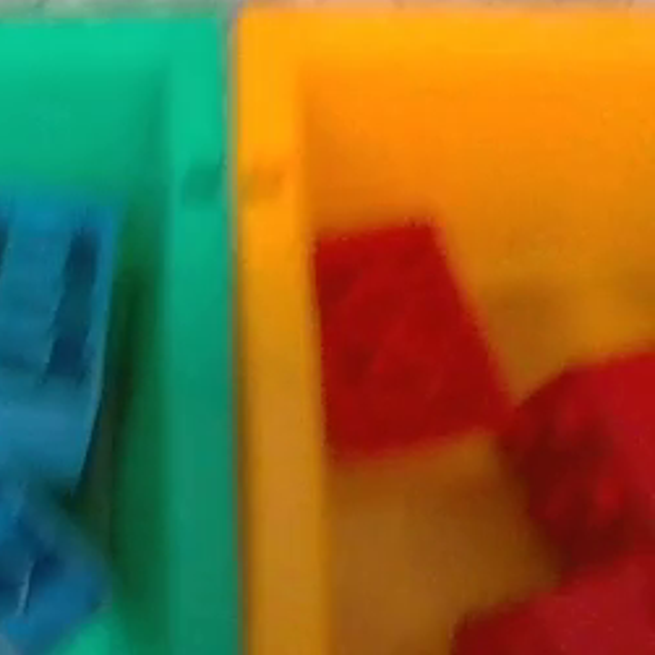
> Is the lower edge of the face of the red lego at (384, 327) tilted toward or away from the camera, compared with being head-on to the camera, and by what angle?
toward the camera by 17°
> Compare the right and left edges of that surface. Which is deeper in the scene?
the right edge
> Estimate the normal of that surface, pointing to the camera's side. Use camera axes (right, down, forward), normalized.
[0.22, -0.29, -0.93]
